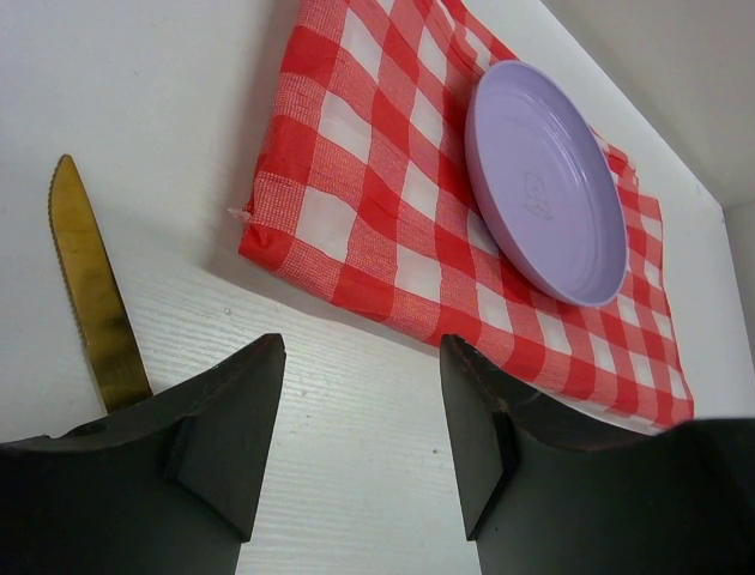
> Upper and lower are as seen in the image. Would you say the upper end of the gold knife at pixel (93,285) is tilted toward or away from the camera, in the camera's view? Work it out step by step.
Ends: upper (55,155); lower (129,406)
Axis, lower to upper (right, down, forward): (-0.32, -0.94, 0.08)
Result: Away
